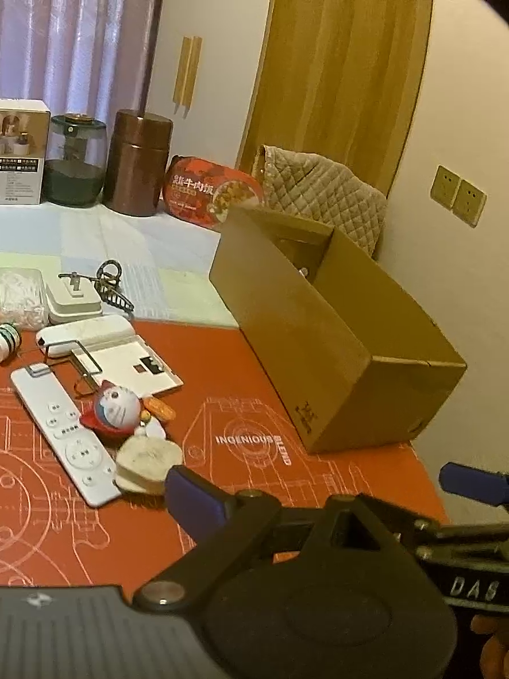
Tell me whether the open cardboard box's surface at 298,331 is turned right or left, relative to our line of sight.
Left.
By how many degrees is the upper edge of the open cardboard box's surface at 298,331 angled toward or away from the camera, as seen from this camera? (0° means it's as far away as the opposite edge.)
3 degrees away from the camera.
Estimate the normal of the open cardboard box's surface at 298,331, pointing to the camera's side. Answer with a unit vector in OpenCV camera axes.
[-0.84, -0.02, -0.54]
